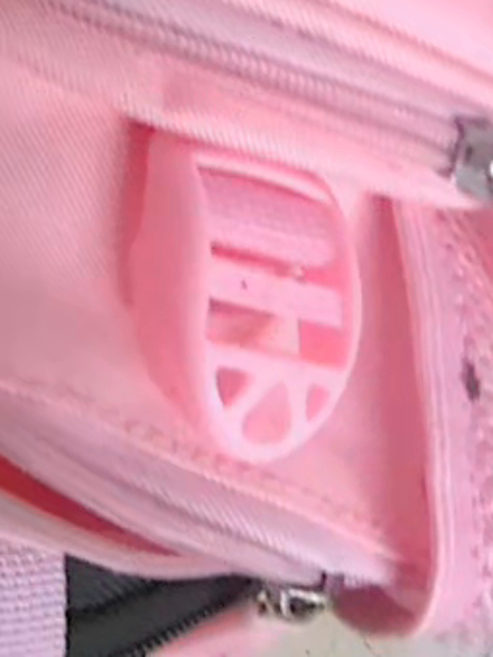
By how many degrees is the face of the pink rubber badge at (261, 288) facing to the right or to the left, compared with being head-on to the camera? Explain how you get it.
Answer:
Normal (right, down, forward): [0.63, -0.11, -0.77]
Result: 40° right
